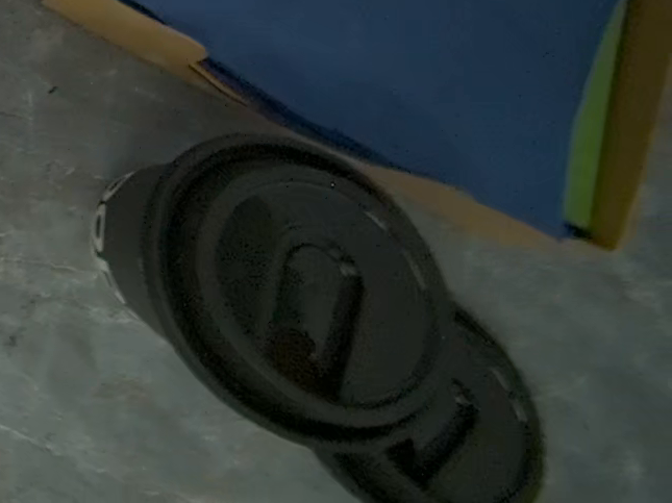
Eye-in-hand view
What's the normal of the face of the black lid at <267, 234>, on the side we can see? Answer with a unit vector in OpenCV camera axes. [0.50, 0.04, -0.86]
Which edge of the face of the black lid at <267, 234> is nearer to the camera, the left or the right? left
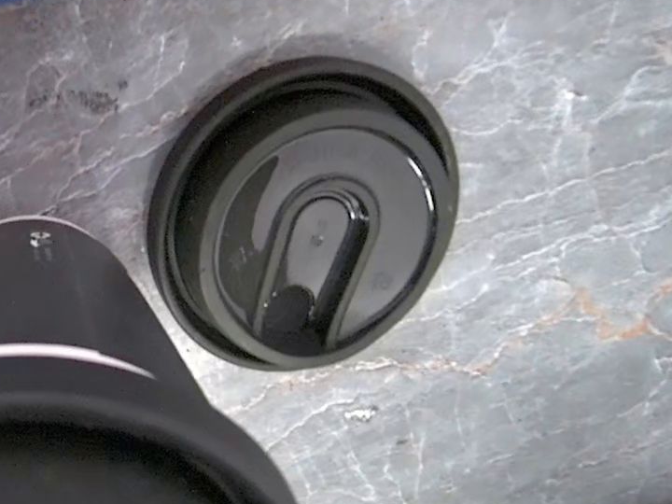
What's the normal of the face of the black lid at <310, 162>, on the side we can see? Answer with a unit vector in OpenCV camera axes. [0.43, 0.34, -0.84]
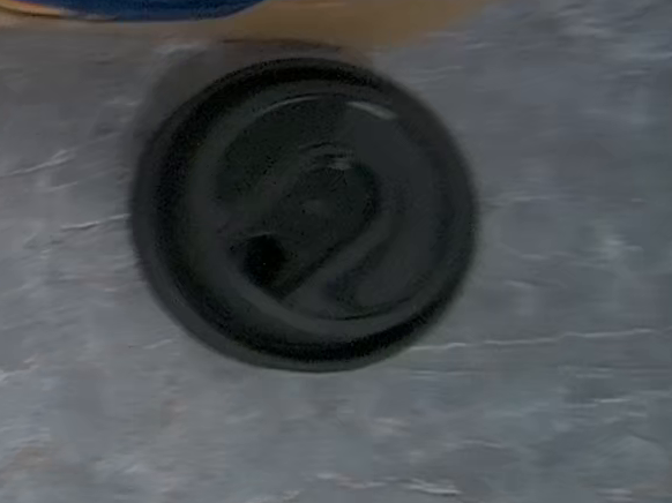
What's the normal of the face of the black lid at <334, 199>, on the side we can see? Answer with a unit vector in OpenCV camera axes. [0.38, -0.07, -0.92]
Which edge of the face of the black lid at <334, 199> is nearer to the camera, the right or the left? left
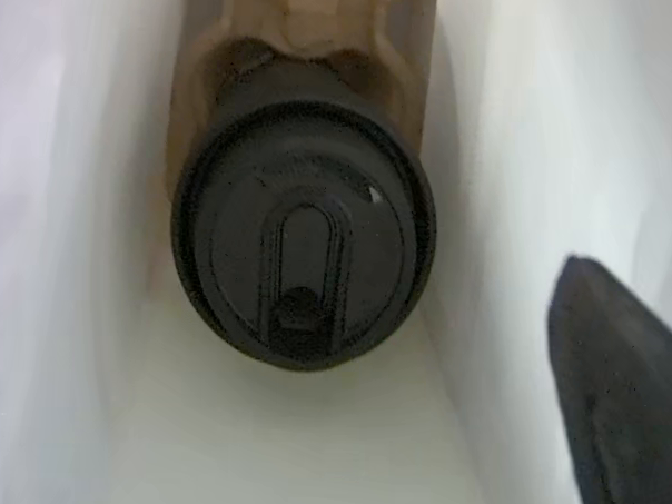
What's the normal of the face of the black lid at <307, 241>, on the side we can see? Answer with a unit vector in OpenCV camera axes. [0.10, 0.46, -0.88]
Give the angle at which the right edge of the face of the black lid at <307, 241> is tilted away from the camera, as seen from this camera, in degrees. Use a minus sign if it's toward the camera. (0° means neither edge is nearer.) 4
